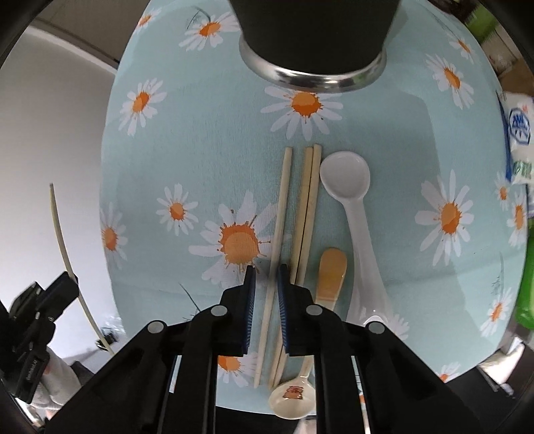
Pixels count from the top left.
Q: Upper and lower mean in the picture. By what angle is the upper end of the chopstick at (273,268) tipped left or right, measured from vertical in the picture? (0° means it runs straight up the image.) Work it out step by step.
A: Ends: upper (288,147); lower (255,387)
Result: Right by 8 degrees
